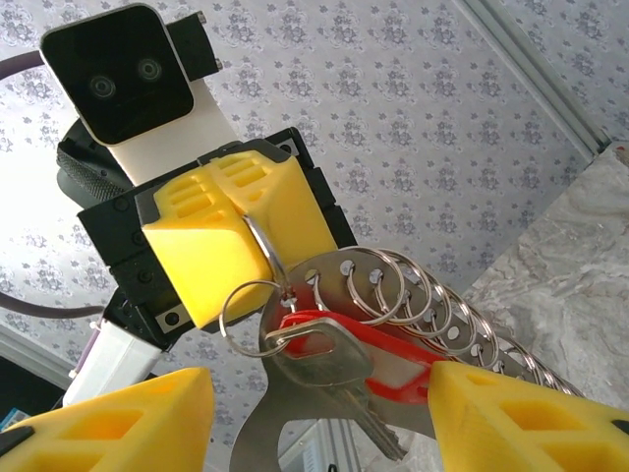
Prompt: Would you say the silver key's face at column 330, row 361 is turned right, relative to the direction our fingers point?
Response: no

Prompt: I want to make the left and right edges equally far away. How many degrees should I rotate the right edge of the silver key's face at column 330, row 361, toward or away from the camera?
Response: turn it 8 degrees away from the camera

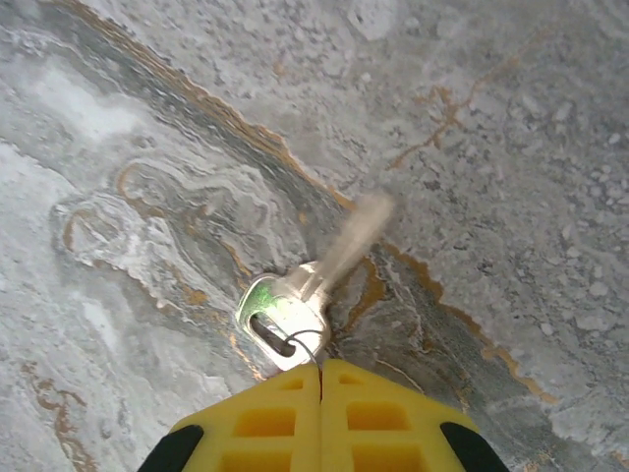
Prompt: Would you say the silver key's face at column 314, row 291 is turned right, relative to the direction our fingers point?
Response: no

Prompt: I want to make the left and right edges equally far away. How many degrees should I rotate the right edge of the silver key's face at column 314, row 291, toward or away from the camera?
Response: turn it 15 degrees away from the camera

